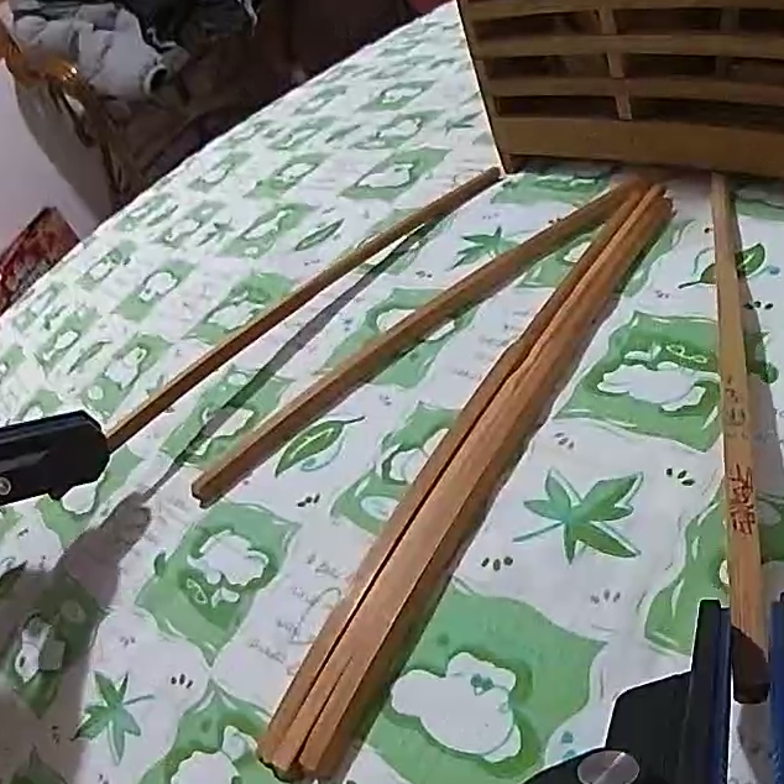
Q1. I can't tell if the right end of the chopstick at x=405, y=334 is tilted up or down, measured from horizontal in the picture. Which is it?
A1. up

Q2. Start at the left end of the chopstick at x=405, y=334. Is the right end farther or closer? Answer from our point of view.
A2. farther

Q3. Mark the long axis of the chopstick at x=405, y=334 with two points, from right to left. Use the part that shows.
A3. x=631, y=190 and x=194, y=497

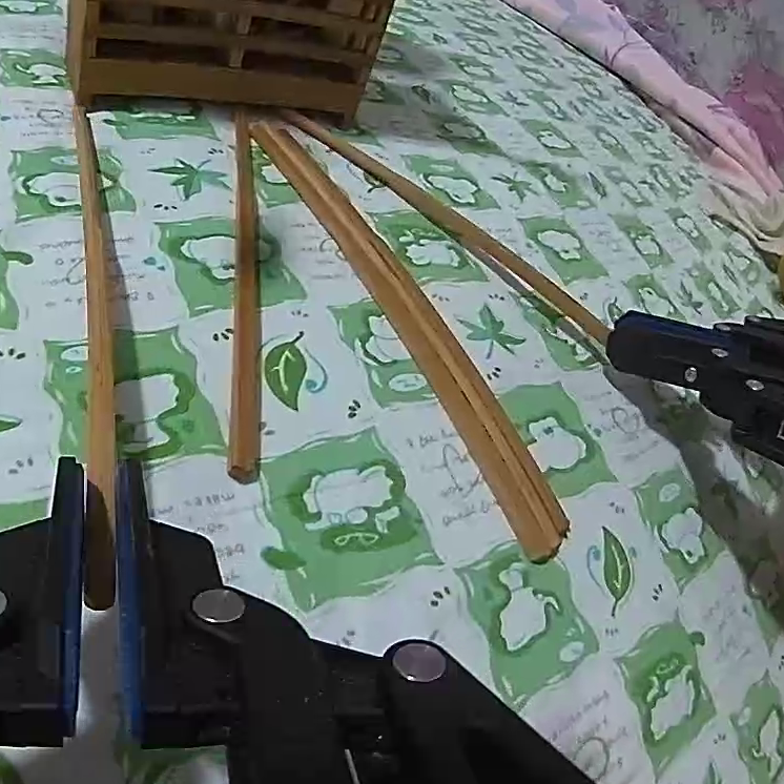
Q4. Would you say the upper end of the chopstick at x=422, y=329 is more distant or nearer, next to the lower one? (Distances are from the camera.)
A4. more distant

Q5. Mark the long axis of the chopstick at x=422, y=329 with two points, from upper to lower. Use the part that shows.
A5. x=262, y=122 and x=556, y=551

